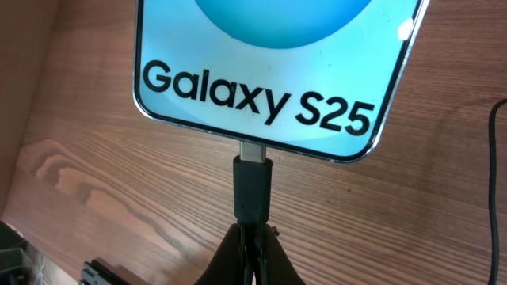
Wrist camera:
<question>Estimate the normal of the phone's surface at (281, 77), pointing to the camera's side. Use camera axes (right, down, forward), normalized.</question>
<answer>x=-0.16, y=0.24, z=-0.96</answer>
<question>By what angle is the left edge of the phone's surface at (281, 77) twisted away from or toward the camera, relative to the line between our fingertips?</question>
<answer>10 degrees away.</answer>
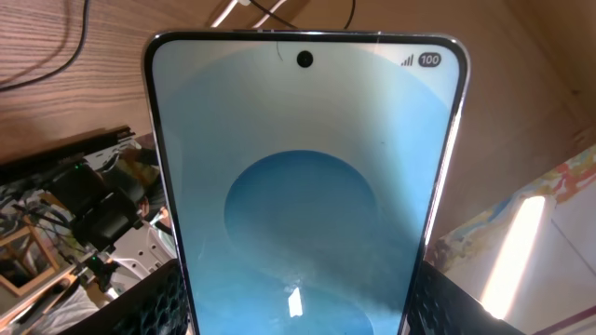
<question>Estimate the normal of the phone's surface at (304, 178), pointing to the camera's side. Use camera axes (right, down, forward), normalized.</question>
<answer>x=-0.04, y=0.40, z=-0.91</answer>
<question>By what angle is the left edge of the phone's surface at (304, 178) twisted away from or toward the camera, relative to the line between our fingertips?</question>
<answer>2 degrees away.</answer>
